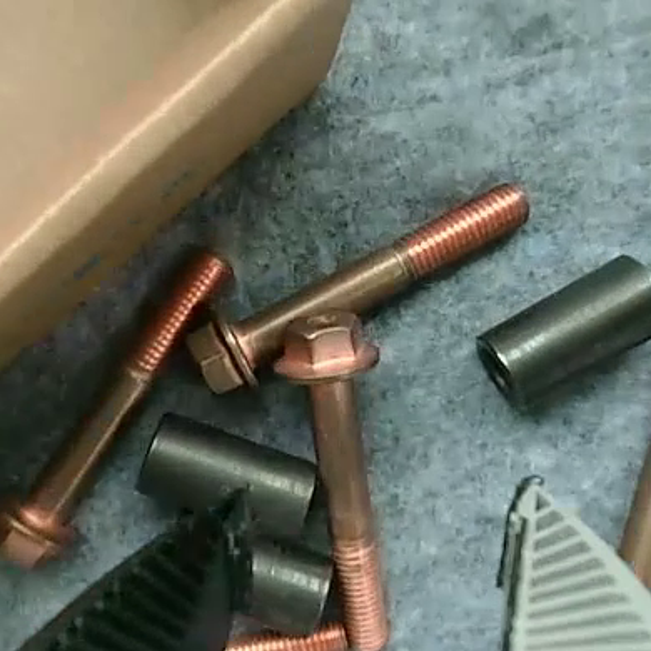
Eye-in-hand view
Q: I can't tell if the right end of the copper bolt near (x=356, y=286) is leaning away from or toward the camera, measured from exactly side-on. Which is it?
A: away from the camera
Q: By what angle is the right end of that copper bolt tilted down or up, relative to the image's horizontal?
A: 26° up
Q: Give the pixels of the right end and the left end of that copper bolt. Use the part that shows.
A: (x=528, y=201) and (x=196, y=364)
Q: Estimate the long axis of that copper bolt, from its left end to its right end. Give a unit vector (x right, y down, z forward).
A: [0.89, -0.43, 0.14]
